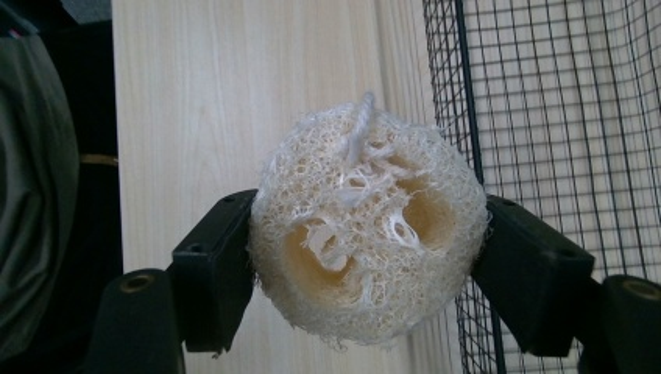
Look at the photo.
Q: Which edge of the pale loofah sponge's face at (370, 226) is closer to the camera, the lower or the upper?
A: The upper edge.
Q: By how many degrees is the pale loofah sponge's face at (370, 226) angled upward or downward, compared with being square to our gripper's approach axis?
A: 9° upward.
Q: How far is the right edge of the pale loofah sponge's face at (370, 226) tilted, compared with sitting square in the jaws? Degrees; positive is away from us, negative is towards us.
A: -1
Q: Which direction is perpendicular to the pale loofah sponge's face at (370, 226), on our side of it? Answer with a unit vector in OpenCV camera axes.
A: [-0.01, 0.14, -0.99]
